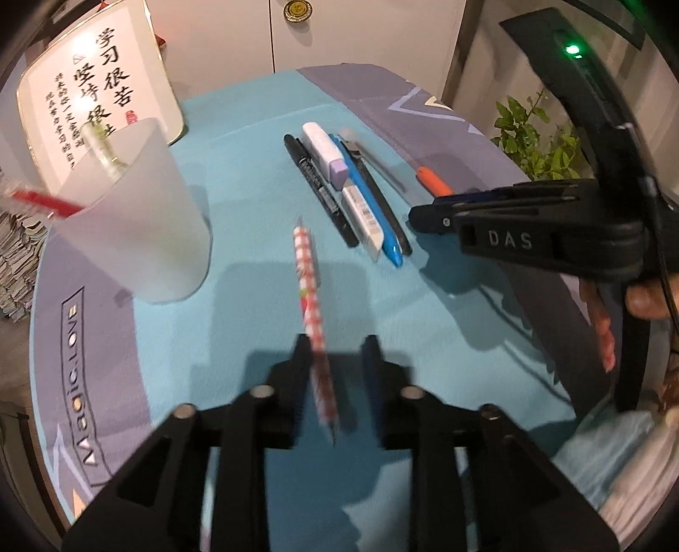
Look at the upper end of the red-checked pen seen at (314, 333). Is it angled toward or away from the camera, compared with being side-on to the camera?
away from the camera
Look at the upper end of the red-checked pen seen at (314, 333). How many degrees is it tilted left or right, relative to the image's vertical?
8° left
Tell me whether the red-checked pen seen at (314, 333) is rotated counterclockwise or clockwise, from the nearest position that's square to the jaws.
counterclockwise
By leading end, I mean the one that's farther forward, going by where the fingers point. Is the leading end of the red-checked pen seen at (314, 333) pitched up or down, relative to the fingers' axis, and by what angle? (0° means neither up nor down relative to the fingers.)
47° up
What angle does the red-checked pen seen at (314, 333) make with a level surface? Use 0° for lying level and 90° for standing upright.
1°
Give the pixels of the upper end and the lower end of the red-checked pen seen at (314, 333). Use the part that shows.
(300, 219) and (333, 444)
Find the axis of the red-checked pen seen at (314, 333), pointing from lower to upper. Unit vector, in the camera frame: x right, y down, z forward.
(-0.17, -0.87, 0.46)
